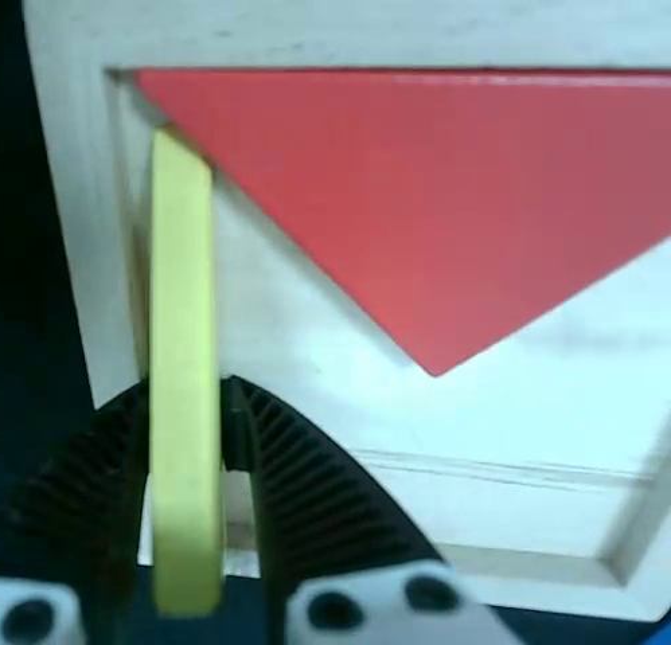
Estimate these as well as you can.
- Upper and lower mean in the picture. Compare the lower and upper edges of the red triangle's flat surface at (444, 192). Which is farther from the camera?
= Lower
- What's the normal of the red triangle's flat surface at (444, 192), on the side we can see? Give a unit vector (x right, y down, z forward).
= (0.05, 0.52, -0.85)
